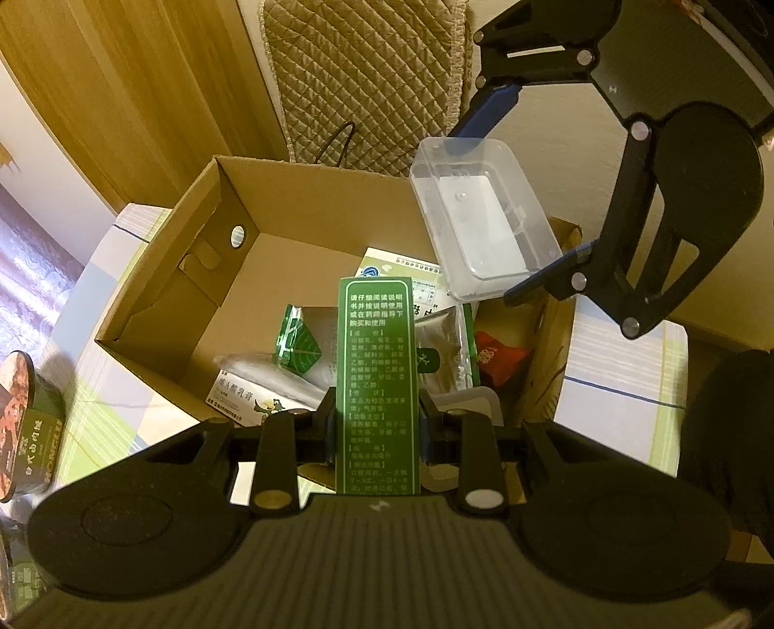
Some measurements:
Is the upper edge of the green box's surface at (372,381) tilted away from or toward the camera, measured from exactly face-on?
away

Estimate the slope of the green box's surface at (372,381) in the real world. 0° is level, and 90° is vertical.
8°

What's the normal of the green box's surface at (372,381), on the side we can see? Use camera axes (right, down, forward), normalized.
x=0.02, y=-0.36, z=-0.93

